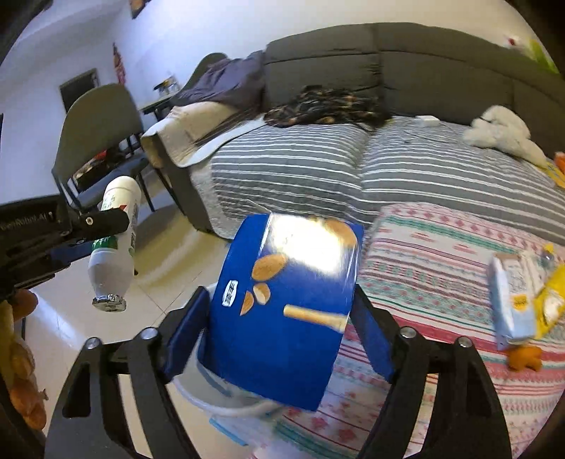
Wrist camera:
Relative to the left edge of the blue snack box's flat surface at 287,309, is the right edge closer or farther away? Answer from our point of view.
closer
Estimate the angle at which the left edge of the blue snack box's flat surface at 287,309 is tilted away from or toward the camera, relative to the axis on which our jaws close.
12 degrees away
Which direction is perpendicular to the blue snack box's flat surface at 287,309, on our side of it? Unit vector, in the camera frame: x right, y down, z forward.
(-0.19, -0.39, -0.90)
